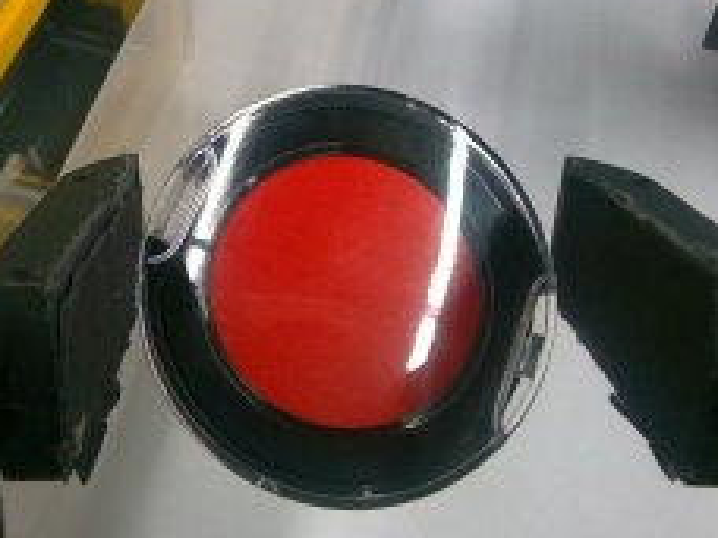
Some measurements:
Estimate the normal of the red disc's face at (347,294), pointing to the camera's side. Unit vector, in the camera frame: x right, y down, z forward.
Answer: x=0.17, y=-0.18, z=-0.97
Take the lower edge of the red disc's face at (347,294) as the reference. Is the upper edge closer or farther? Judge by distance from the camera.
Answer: Farther.
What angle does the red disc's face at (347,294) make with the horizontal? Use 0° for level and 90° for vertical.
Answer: 10°.
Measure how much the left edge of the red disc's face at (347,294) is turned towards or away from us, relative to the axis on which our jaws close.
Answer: 4° towards us.
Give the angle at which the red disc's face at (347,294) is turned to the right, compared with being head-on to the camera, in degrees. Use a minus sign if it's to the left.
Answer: 9
